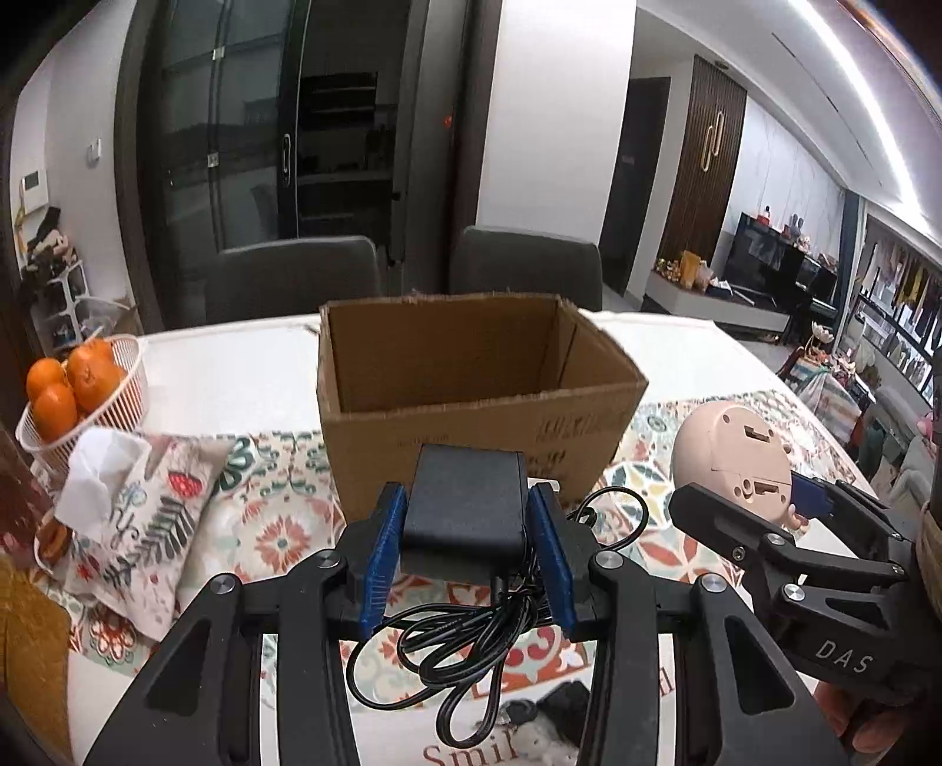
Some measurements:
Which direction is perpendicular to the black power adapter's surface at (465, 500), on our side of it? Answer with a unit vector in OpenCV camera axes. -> [0.08, -0.82, -0.57]
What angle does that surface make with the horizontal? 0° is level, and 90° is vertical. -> 3 deg
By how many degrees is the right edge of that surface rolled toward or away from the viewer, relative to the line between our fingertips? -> Away from the viewer by 4 deg
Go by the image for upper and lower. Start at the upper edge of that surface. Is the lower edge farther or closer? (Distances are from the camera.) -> Closer
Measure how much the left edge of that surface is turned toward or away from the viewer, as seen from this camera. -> Toward the viewer by 5 deg
